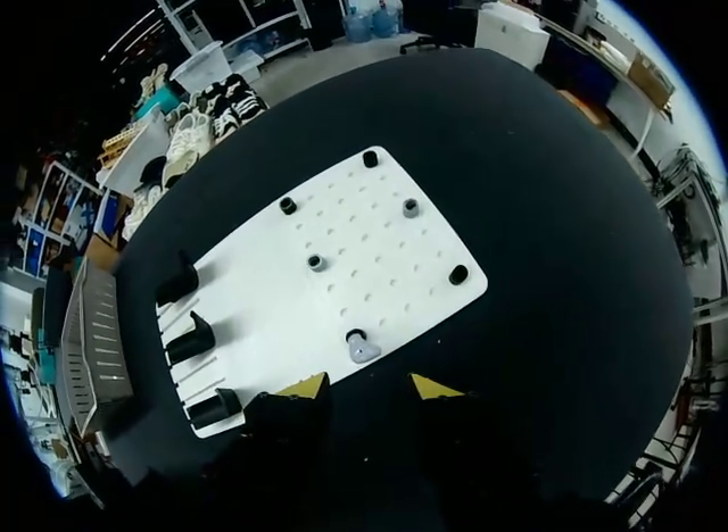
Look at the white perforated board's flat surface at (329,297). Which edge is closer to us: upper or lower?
the lower edge
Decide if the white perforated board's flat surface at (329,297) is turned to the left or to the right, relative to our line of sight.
to the left
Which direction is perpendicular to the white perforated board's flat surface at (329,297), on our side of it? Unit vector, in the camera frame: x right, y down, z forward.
x=-0.15, y=-0.28, z=-0.95
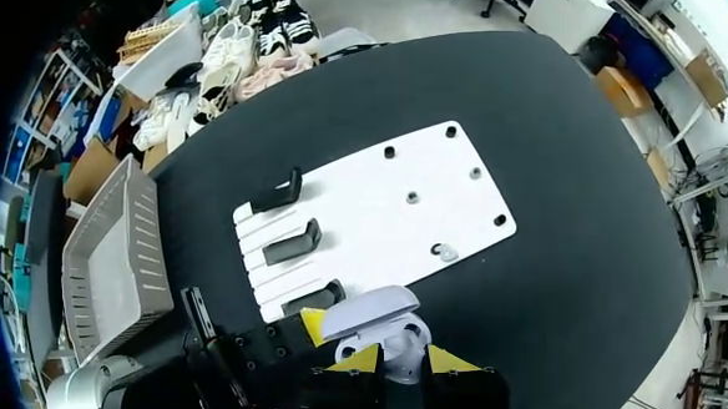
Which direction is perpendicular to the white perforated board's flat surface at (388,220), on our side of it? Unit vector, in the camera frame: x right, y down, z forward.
x=-0.09, y=-0.32, z=-0.94
